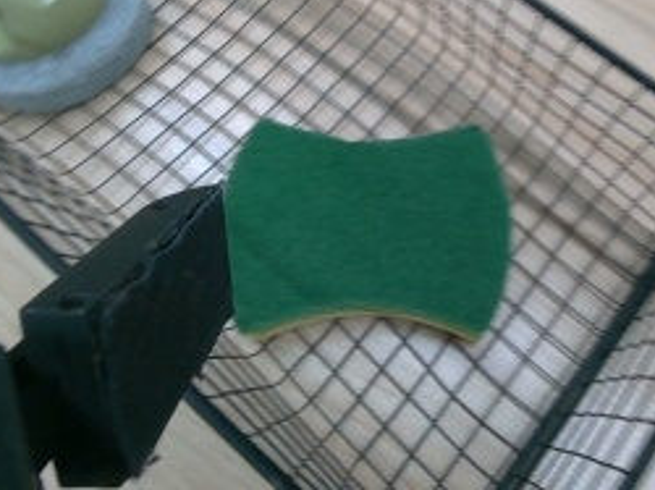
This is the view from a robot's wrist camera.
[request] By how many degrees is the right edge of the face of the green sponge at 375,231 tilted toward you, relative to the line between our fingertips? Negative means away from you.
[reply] -3
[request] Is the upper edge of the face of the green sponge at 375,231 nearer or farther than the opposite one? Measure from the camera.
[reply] Farther.
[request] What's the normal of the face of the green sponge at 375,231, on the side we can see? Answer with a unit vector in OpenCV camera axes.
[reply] [-0.09, -0.24, -0.97]
